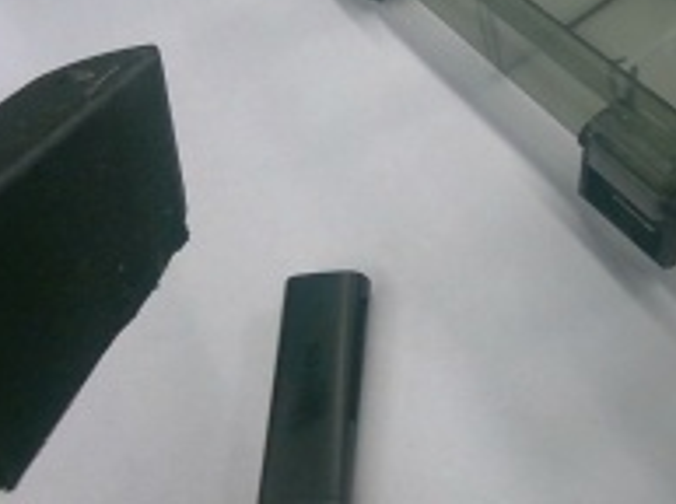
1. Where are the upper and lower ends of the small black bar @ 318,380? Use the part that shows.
328,269 and 306,502
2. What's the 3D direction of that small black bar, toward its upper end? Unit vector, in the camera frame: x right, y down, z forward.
(0.06, -0.90, 0.42)
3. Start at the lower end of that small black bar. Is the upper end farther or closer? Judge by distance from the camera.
farther
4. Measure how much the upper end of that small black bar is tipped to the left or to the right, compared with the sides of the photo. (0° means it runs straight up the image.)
5 deg right
